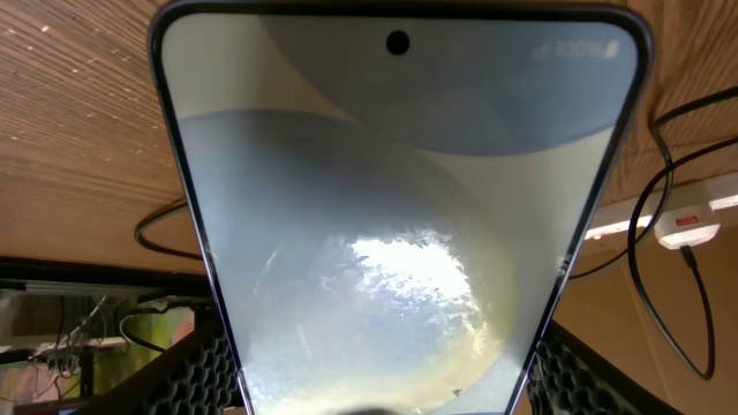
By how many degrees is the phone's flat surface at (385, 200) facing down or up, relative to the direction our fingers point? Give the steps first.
Normal (right, down, forward): [-0.03, 0.49, -0.87]
Fingers: [0.01, -0.44, 0.90]
Result: 3° down.
